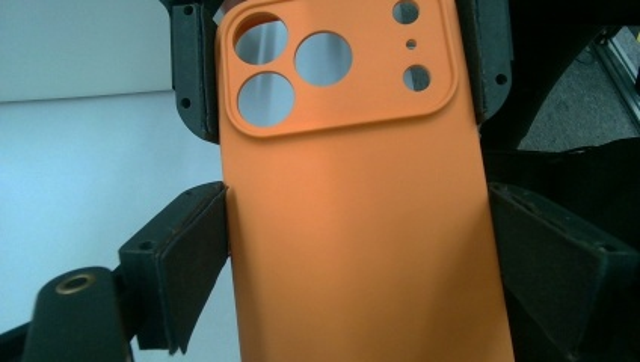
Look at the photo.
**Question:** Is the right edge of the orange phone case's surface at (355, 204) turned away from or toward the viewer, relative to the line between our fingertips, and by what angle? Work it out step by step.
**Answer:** Normal (right, down, forward): [-0.06, -0.09, -0.99]
Line between the fingertips: [1.00, 0.00, 0.00]
Result: toward by 3 degrees

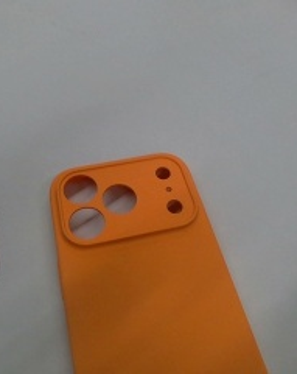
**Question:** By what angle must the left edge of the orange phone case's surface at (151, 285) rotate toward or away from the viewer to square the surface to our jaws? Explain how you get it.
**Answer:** Normal (right, down, forward): [0.09, -0.48, -0.87]
Line between the fingertips: [1.00, 0.00, 0.07]
Result: turn it away from the viewer by 2 degrees

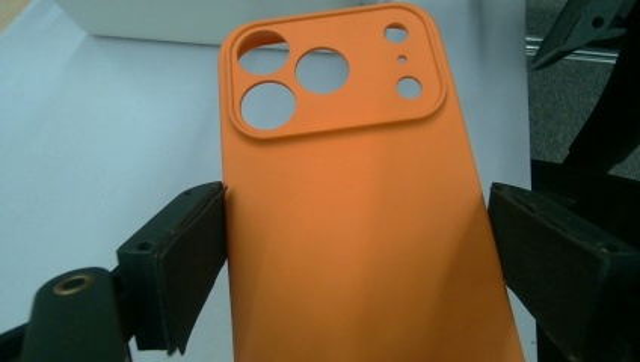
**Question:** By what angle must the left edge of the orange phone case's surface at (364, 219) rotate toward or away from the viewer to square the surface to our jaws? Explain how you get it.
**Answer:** Normal (right, down, forward): [-0.03, -0.25, -0.97]
Line between the fingertips: [1.00, 0.00, 0.00]
Result: turn it toward the viewer by 2 degrees

